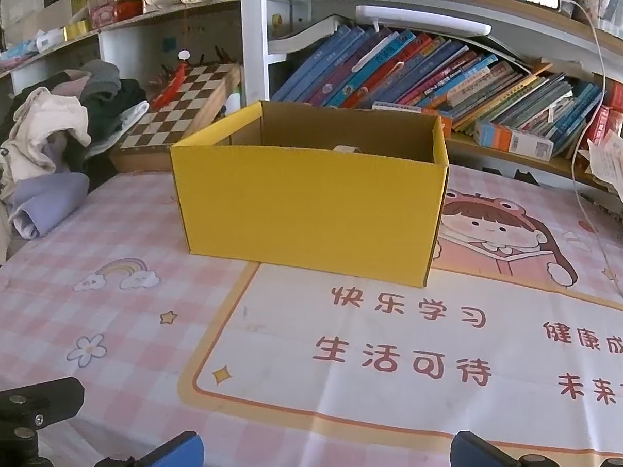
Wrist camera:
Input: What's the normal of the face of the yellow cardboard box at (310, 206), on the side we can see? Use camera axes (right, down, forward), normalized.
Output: x=-0.26, y=0.49, z=-0.83
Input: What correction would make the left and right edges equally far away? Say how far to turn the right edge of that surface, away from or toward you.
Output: Turn it 17 deg away from me
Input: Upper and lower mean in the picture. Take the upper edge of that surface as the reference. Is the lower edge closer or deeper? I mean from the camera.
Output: Deeper
